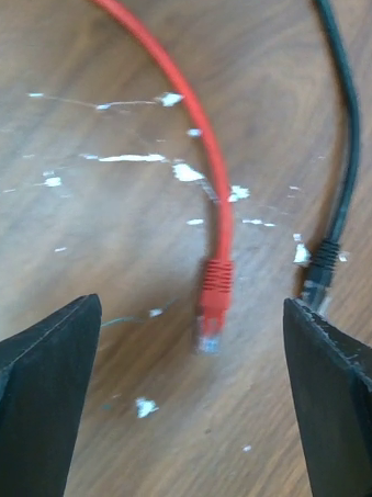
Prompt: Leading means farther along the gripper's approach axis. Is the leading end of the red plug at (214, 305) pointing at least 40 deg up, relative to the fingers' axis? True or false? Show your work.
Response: Ends: upper (222, 259); lower (205, 353)
Axis, lower to upper (right, down, forward): [0.16, -0.97, -0.15]
Fingers: [0.04, -0.76, 0.65]
Result: true

